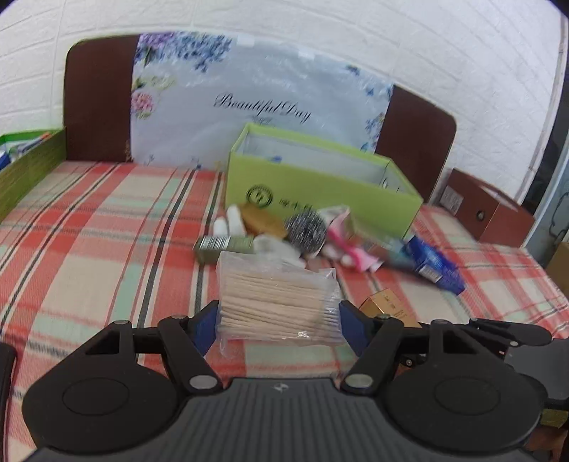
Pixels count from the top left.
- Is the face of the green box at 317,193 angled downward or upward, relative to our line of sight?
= down
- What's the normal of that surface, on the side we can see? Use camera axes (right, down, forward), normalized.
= (-0.02, 0.59, -0.81)
